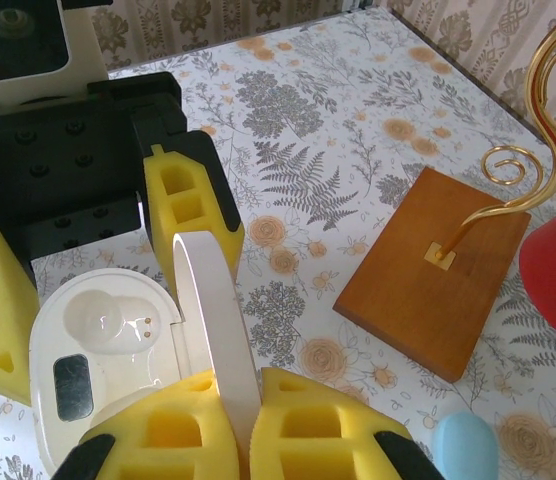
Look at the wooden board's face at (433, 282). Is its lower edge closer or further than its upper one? Closer.
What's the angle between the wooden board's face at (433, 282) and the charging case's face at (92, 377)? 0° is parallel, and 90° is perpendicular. 14 deg.
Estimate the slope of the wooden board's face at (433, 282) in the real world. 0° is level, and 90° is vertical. 0 deg.
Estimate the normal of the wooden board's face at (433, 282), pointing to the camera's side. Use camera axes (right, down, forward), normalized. (0.06, -0.53, -0.85)
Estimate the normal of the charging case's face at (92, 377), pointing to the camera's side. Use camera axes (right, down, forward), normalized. (0.25, -0.38, -0.89)
